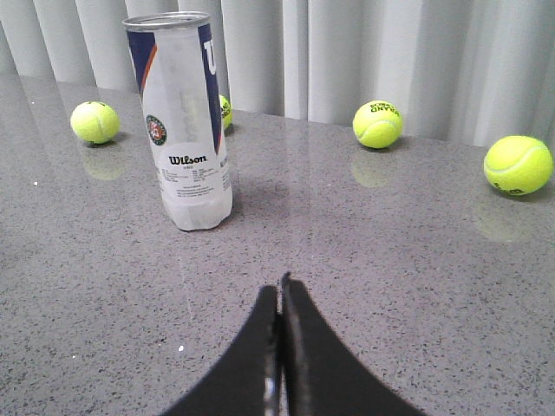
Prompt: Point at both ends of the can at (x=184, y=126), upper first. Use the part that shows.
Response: (x=167, y=12) and (x=199, y=229)

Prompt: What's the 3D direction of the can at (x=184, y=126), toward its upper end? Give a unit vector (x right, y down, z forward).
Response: [-0.02, -0.83, -0.56]

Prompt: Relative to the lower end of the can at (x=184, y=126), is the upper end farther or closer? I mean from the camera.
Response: closer

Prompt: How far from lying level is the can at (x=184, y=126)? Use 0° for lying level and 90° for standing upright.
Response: 87 degrees

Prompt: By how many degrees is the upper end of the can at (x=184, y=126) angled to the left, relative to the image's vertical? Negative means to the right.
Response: 8

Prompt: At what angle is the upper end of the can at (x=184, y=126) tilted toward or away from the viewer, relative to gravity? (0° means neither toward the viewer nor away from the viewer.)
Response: 3 degrees toward the viewer

